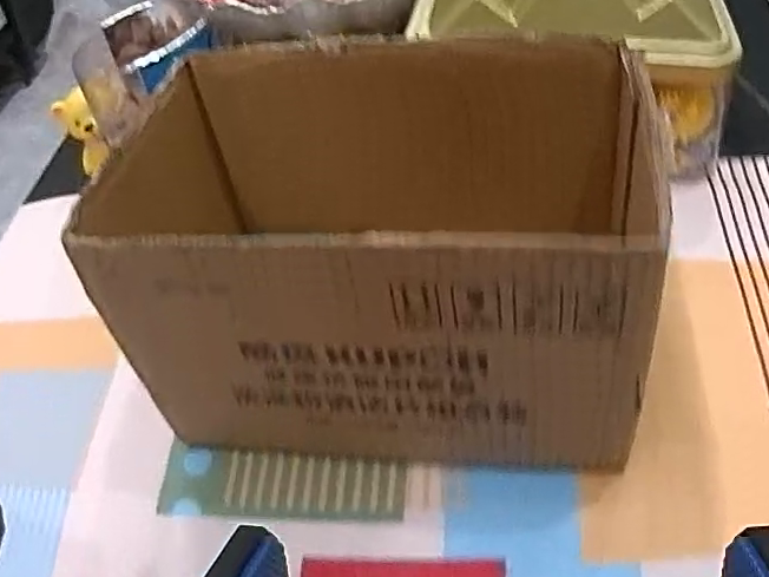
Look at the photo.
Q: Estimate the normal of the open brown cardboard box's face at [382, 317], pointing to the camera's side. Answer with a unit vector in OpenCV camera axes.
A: [-0.18, 0.74, -0.65]
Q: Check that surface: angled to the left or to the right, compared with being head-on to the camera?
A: Left.
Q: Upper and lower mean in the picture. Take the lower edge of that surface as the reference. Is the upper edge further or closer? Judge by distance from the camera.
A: Closer.
